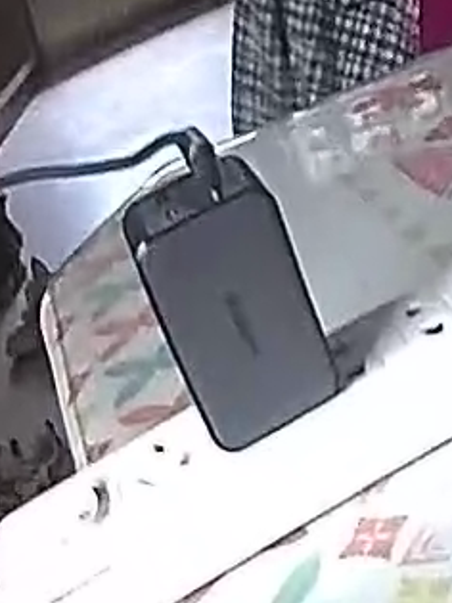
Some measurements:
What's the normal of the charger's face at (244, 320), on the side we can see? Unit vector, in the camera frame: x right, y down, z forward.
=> [0.16, 0.35, -0.92]
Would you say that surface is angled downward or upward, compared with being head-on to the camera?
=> Down
